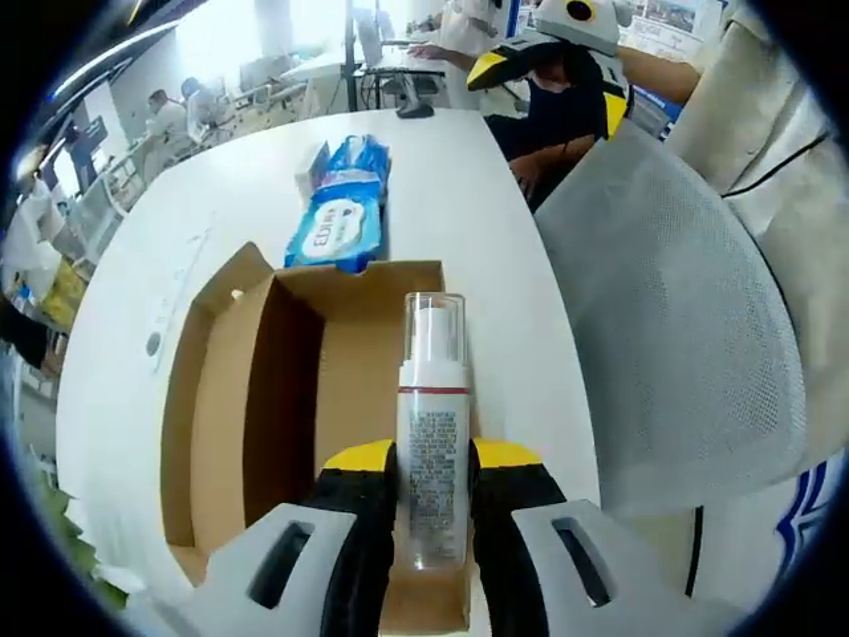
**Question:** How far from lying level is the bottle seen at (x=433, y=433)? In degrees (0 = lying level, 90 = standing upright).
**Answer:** 6 deg

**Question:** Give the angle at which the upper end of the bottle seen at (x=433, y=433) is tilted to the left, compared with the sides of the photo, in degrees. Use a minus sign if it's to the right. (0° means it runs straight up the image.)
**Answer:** 0

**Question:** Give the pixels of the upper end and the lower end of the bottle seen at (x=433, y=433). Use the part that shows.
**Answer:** (x=432, y=293) and (x=434, y=570)

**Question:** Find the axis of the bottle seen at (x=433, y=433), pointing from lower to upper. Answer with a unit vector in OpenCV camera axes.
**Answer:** [0.01, -0.92, 0.39]

